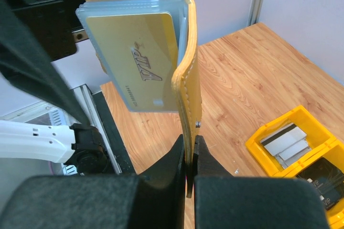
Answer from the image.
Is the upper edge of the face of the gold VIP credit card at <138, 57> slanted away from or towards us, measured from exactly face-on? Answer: towards
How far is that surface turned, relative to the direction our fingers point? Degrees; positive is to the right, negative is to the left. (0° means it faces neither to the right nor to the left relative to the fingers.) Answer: -2
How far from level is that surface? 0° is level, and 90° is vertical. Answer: 78°
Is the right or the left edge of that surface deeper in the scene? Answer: left
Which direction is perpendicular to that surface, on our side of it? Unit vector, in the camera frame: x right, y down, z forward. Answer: [-0.14, 0.71, -0.69]
